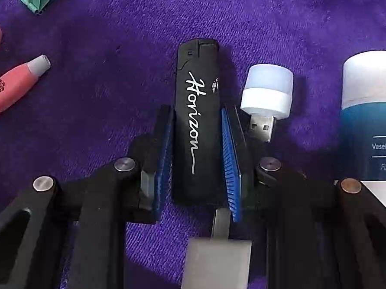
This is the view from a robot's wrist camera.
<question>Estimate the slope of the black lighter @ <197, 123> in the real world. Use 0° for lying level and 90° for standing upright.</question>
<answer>1°</answer>
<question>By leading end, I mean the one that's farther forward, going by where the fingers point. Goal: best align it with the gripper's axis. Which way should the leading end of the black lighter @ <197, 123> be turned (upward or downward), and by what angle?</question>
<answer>turn it down by 52°</answer>
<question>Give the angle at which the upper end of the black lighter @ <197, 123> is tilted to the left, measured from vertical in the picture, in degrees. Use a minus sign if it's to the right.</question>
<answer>-1</answer>
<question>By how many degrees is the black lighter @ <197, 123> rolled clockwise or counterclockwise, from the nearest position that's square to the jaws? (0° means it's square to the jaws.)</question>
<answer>CW by 1°</answer>
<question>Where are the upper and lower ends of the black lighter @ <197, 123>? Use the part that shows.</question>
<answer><199, 39> and <195, 207></answer>
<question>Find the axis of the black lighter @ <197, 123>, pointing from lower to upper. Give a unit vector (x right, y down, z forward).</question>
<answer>x=0.02, y=-1.00, z=0.03</answer>
